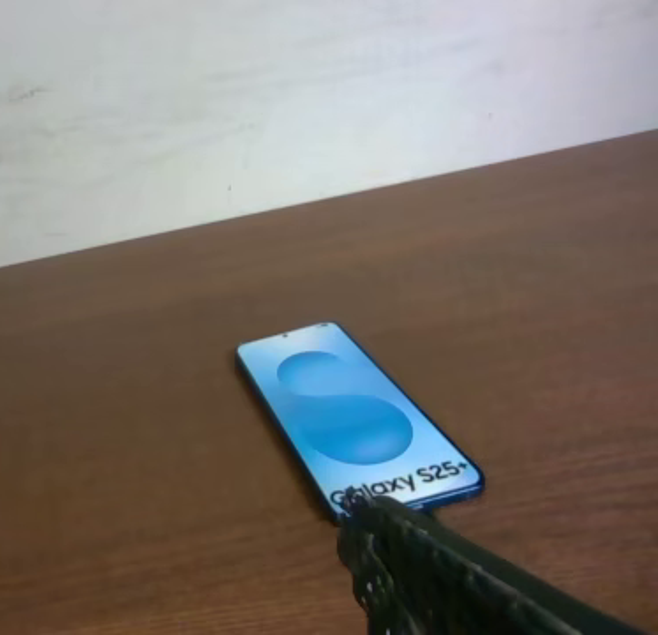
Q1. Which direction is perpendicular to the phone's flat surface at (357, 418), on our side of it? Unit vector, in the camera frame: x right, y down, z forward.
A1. [-0.04, -0.83, -0.56]

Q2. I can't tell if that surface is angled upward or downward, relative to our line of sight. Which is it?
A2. up

